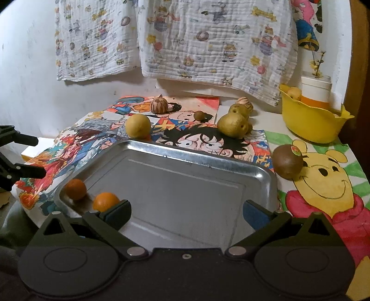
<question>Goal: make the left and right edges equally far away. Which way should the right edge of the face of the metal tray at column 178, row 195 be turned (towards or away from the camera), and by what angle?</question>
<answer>Turn it away from the camera by 5°.</answer>
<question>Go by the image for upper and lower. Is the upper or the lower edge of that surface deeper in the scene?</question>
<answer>The upper edge.</answer>
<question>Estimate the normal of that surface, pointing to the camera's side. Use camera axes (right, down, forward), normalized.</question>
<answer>x=-0.04, y=-0.83, z=-0.55</answer>
